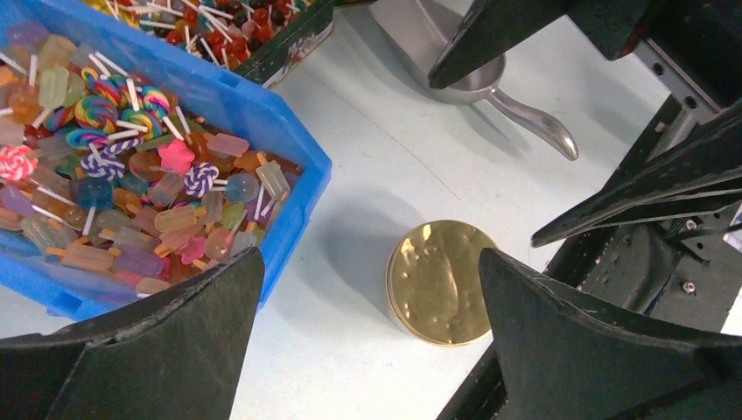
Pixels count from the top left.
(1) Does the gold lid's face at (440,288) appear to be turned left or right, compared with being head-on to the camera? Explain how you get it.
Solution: Normal (right, down, forward): x=0.09, y=-0.29, z=-0.95
Result: Right.
